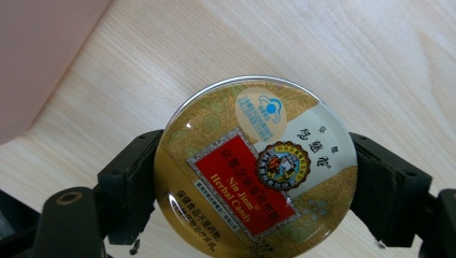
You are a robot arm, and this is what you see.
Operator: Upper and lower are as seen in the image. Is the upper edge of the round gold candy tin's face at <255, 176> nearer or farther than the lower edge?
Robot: nearer
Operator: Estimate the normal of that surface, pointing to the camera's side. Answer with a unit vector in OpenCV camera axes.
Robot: x=-0.03, y=0.21, z=-0.98
